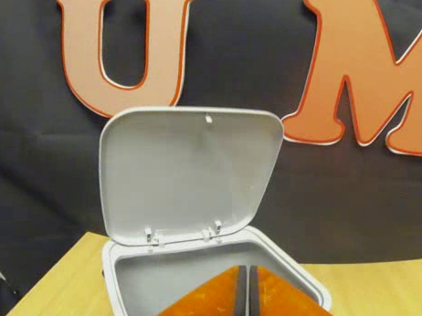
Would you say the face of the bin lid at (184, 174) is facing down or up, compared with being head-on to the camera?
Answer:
Down
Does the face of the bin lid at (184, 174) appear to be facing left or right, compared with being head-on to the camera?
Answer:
Right
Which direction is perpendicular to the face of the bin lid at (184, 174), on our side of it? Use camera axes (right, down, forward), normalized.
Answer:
(0.36, 0.52, -0.78)
